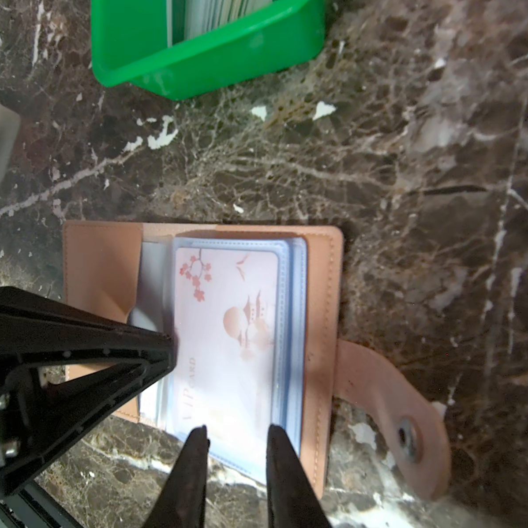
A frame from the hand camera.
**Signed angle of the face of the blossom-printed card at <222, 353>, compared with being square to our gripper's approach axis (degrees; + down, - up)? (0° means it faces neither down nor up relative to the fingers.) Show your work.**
Normal (right, down, forward): (-0.37, 0.01, -0.93)
Fingers: (-0.10, -0.42, 0.90)
Result: -25

